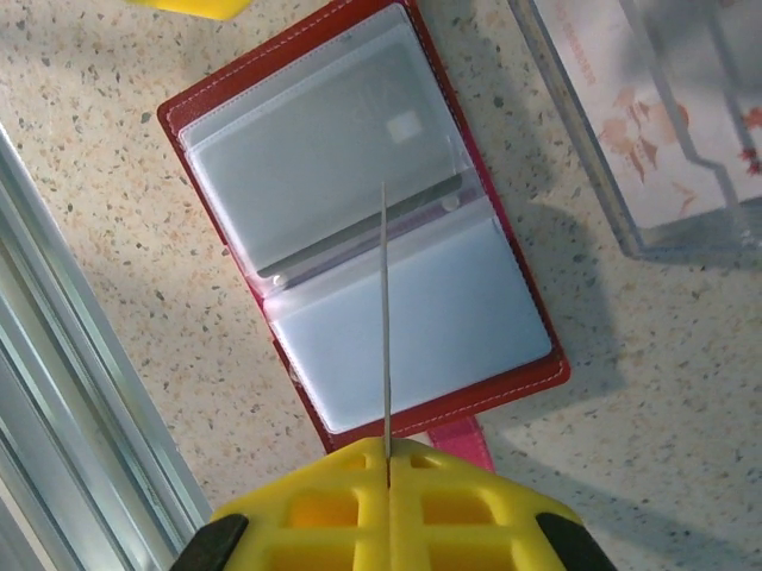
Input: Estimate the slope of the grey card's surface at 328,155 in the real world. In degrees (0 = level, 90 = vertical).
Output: 0°
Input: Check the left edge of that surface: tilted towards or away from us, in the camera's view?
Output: Away from us
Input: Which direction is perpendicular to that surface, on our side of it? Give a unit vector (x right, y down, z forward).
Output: (-0.17, 0.19, -0.97)
